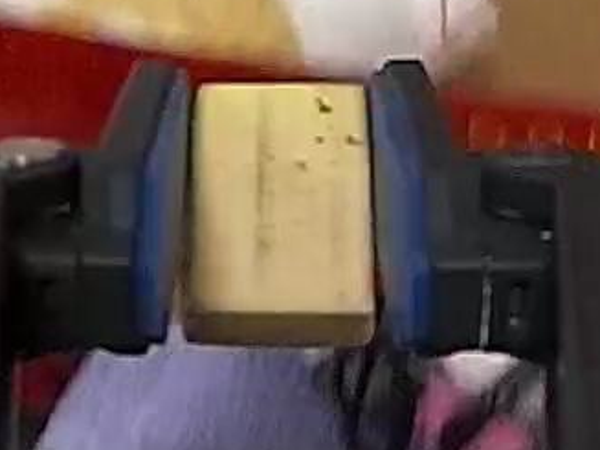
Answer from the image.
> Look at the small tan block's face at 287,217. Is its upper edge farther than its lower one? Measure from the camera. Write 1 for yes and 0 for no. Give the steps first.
Normal (right, down, forward): (-0.01, -0.55, -0.84)
Result: 1
